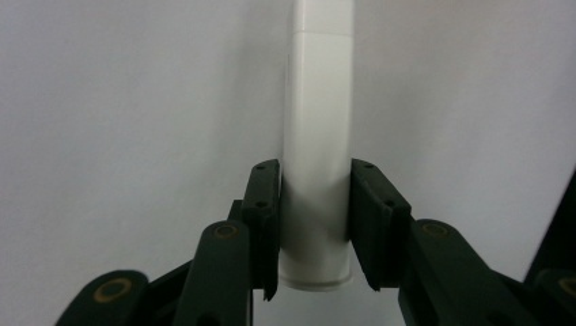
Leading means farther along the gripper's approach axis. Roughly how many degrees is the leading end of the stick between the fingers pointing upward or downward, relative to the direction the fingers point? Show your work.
Ends: upper 324,0; lower 312,290
Axis, lower to upper (right, down, forward): (0.04, -1.00, 0.01)
Fingers: (0.00, -0.30, 0.95)
Result: Up by 72 degrees.
